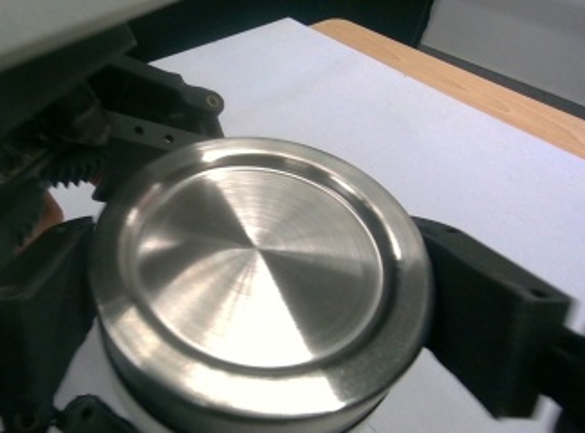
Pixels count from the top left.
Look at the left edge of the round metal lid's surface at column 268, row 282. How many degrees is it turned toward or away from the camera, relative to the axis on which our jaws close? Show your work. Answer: Normal (right, down, forward): (0.19, -0.62, -0.76)
Line between the fingertips: (0.98, 0.01, 0.21)
Result: 1 deg toward
